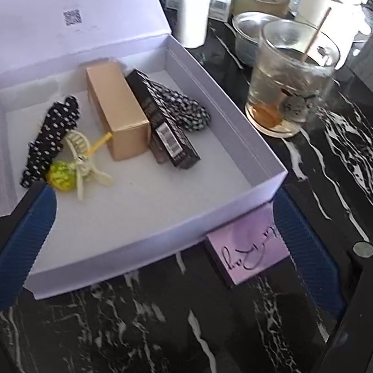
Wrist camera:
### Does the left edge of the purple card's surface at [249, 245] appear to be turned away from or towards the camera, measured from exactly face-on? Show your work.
Normal (right, down, forward): [0.10, -0.50, -0.86]
Result: towards

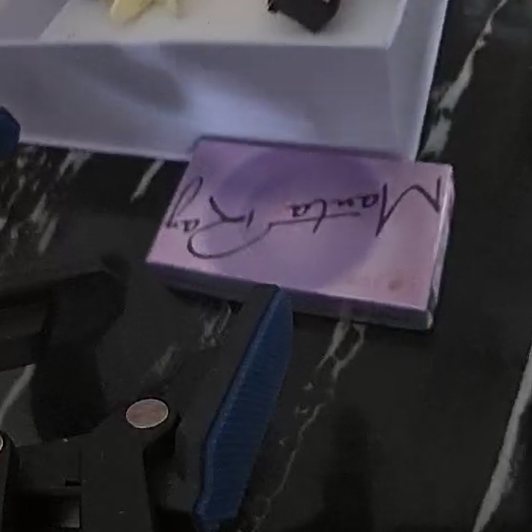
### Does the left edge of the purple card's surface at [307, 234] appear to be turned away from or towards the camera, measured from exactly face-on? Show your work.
Normal (right, down, forward): [-0.28, -0.46, -0.84]
Result: away

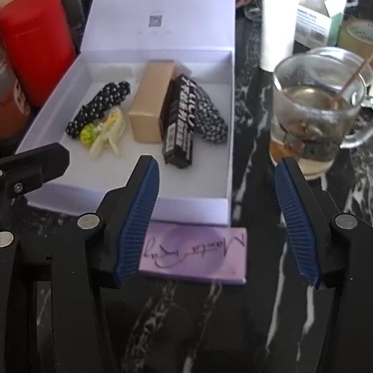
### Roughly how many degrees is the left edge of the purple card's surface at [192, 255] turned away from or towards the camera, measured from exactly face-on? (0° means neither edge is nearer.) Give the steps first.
Normal (right, down, forward): [-0.11, -0.54, -0.84]
Result: 6 degrees away

